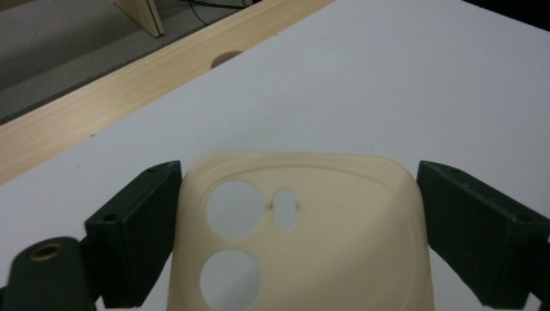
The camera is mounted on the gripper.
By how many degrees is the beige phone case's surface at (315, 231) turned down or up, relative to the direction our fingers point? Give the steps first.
Normal (right, down, forward): x=-0.05, y=-0.18, z=-0.98
Fingers: x=0.00, y=-0.30, z=0.95
Result: 28 deg up
